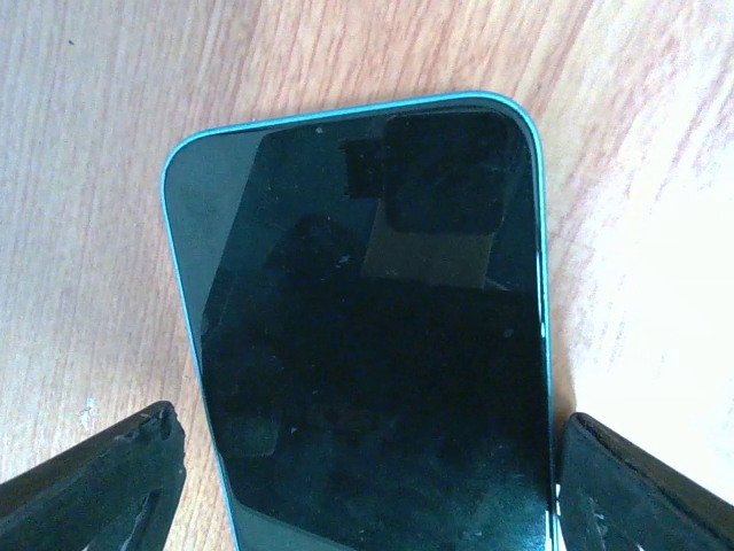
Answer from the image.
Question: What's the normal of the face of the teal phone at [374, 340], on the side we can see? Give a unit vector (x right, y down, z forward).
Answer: [-0.20, 0.21, -0.96]

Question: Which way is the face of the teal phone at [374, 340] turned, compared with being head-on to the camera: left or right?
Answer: left

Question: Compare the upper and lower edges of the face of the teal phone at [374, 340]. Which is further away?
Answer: lower

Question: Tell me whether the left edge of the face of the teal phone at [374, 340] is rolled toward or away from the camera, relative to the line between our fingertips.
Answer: away

